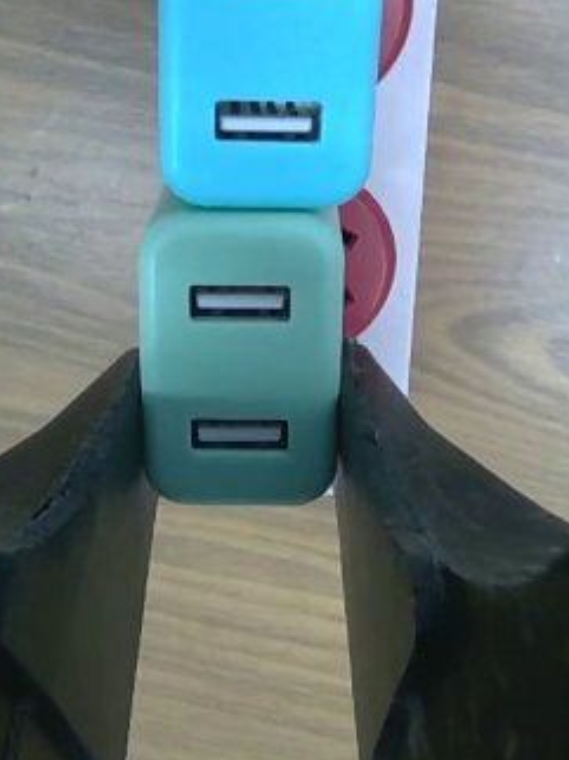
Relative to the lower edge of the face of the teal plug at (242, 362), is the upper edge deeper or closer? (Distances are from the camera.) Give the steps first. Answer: Normal (right, down, forward): x=0.02, y=0.33, z=-0.94
Result: closer
